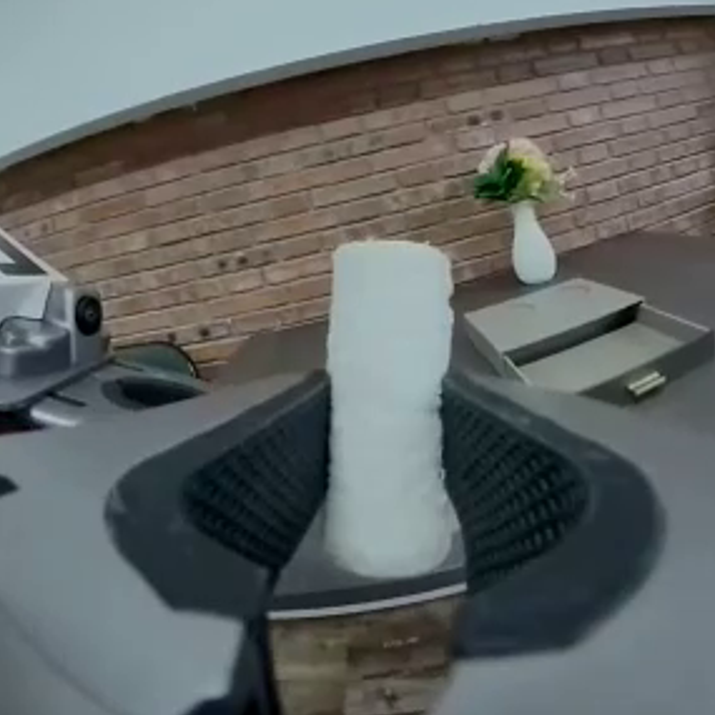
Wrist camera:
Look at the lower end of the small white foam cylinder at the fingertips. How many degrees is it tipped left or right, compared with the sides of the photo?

1 degree right

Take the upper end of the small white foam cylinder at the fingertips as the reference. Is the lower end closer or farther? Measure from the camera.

Farther

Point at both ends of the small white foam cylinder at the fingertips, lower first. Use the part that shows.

392,576 and 383,241

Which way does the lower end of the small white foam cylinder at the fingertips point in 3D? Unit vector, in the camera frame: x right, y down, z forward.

x=0.01, y=1.00, z=0.09

